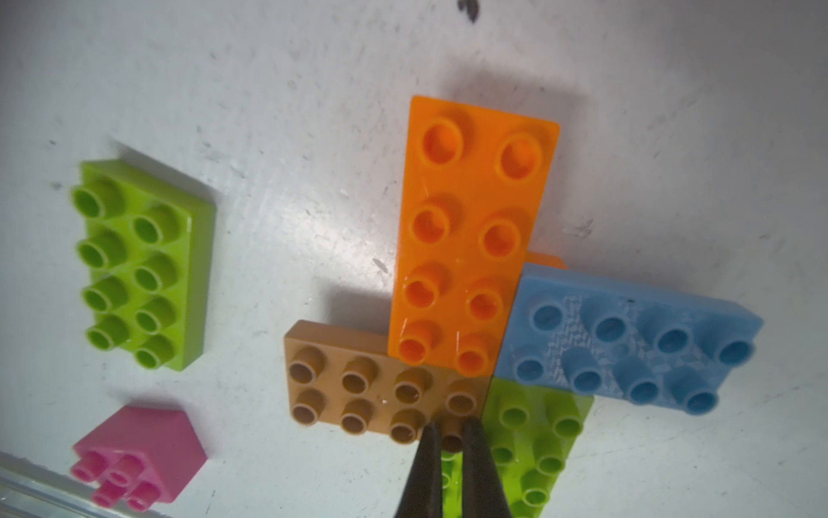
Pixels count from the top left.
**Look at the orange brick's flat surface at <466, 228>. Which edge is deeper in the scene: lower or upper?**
lower

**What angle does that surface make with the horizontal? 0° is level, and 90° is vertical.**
2 deg

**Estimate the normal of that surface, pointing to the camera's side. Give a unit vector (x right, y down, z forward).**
(-0.06, 0.38, -0.92)

